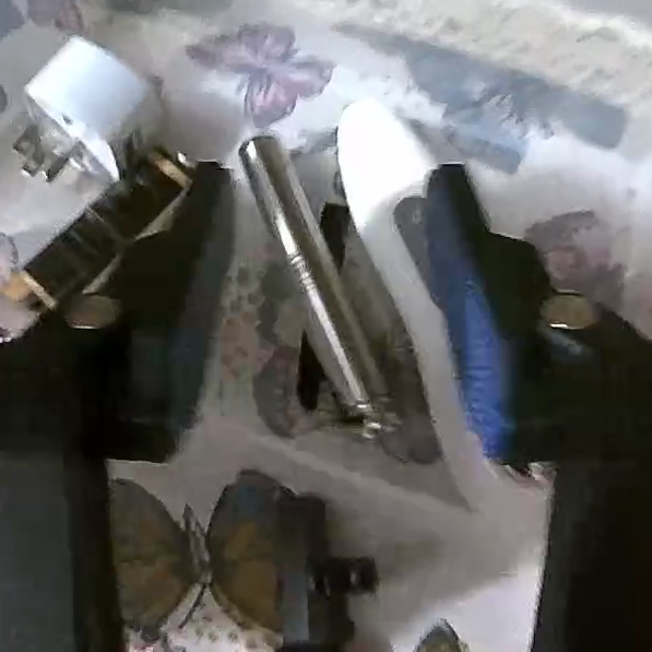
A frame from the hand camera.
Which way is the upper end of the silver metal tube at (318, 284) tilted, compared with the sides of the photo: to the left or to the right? Left
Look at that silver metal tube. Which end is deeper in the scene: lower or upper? Upper
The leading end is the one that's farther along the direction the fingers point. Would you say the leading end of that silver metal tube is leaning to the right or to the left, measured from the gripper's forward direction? Left
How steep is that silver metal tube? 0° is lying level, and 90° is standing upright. 5°
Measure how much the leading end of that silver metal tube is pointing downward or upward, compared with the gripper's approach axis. 35° up
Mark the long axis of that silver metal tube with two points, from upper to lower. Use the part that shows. (258, 136) and (381, 429)
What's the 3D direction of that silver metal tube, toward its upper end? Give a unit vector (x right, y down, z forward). (-0.37, -0.90, 0.23)
